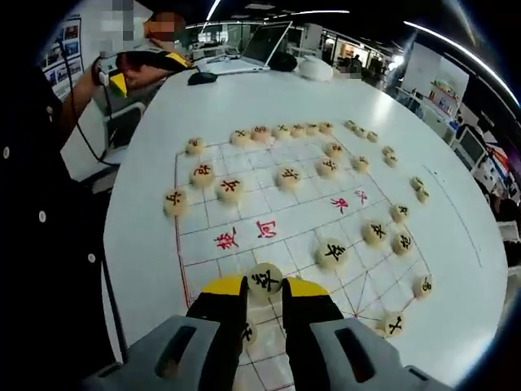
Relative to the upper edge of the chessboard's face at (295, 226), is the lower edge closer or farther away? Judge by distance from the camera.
Closer
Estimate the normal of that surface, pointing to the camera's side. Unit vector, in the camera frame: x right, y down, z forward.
[0.04, -0.61, -0.79]
